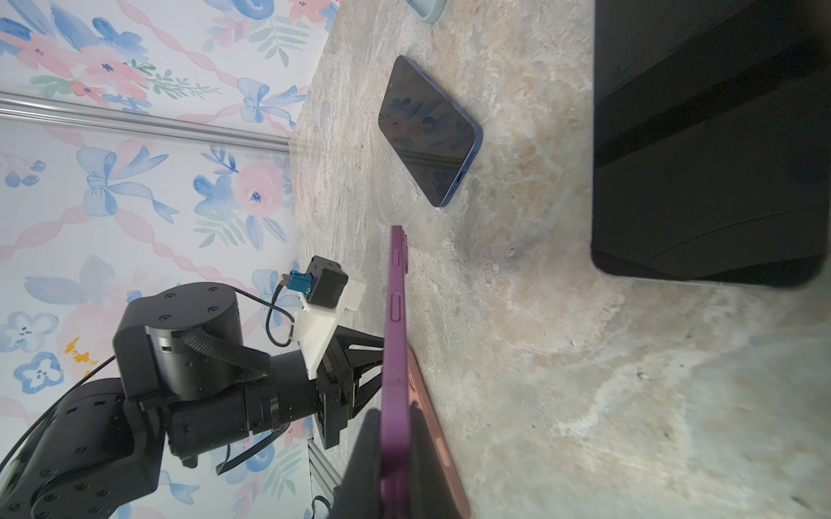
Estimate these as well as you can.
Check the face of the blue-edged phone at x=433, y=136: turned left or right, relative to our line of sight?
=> Left
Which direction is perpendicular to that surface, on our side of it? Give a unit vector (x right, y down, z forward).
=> x=-0.81, y=0.07, z=-0.59
